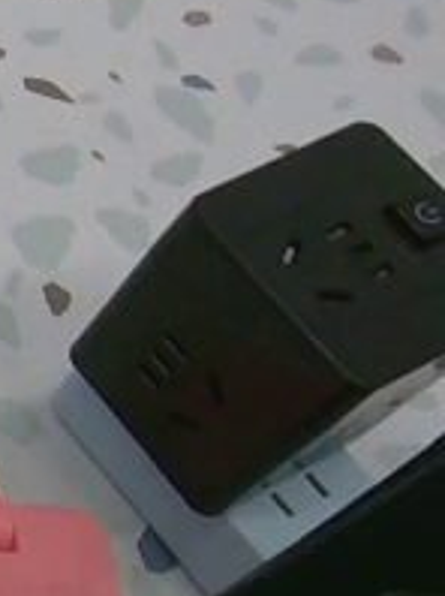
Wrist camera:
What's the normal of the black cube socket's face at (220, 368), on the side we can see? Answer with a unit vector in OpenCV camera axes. x=-0.60, y=0.32, z=-0.73
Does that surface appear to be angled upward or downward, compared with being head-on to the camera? Downward
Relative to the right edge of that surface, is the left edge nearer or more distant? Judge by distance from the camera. More distant
